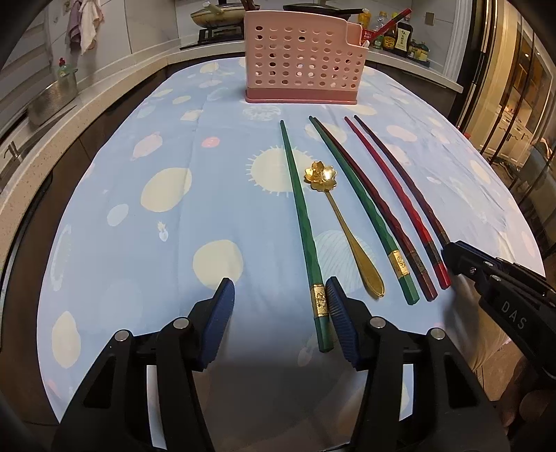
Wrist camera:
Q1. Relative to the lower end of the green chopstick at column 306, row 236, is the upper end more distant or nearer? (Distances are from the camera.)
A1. more distant

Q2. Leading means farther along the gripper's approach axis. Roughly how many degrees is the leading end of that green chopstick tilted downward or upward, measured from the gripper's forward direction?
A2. 39 degrees up

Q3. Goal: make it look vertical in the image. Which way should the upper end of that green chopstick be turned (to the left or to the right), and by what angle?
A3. turn it 11 degrees right

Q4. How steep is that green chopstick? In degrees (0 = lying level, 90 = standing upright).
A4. 1 degree

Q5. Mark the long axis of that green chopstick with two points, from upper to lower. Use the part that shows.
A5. column 281, row 120 and column 327, row 351

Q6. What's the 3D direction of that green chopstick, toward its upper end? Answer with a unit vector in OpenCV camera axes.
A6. [-0.09, -0.81, 0.58]

